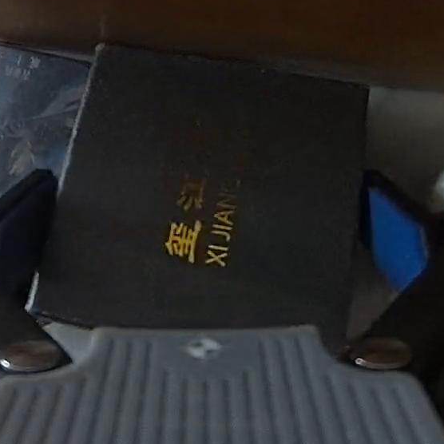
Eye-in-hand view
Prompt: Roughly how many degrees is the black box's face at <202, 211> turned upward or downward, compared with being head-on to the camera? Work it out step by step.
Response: Normal (right, down, forward): [-0.08, -0.08, -0.99]
Result: up by 6 degrees

